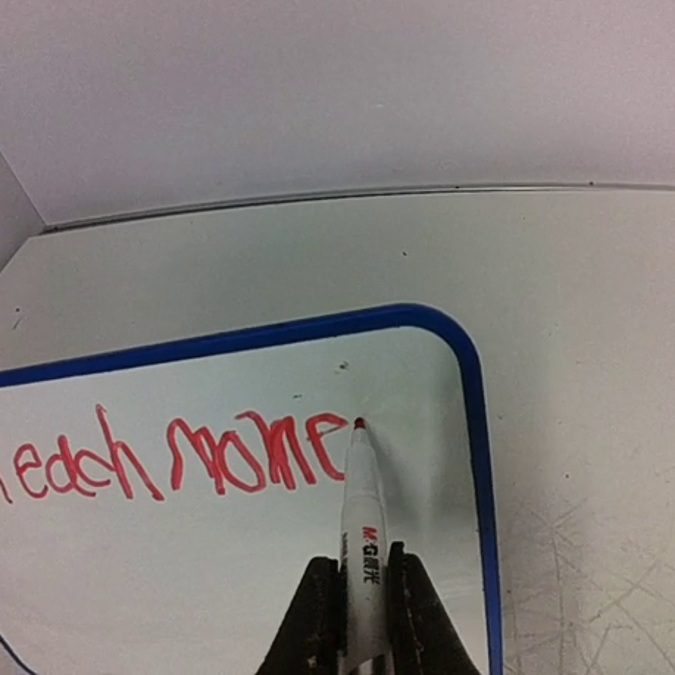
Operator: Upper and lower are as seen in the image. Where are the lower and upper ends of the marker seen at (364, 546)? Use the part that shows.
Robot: (366, 674) and (361, 418)
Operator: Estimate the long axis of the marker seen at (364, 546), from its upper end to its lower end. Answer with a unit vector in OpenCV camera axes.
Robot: [-0.04, 0.29, -0.96]
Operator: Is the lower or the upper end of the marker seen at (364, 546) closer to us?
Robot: the lower end
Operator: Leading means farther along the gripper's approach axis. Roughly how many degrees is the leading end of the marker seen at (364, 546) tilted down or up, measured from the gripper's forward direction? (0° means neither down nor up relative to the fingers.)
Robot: down by 11 deg
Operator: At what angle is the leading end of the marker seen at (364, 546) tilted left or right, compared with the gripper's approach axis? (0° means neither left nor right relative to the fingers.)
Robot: left by 1 deg
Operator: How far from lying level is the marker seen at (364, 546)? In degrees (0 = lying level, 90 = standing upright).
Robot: 31 deg
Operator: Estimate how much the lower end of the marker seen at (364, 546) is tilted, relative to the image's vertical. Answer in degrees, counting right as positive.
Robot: 1
